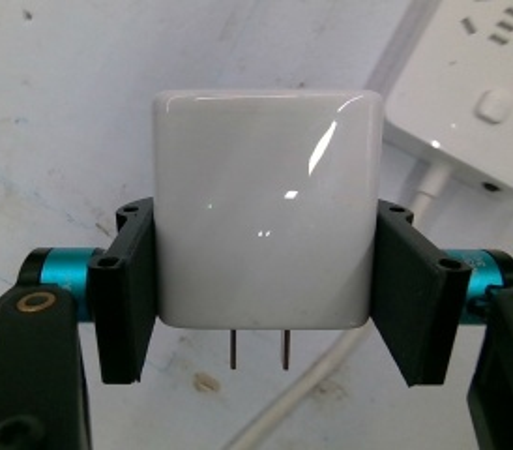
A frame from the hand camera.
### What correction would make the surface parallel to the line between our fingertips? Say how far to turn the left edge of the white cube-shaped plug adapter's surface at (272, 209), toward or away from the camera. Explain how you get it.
Normal (right, down, forward): [0.09, 0.17, -0.98]
Line between the fingertips: [1.00, 0.00, 0.08]
Result: turn it 1 degree away from the camera

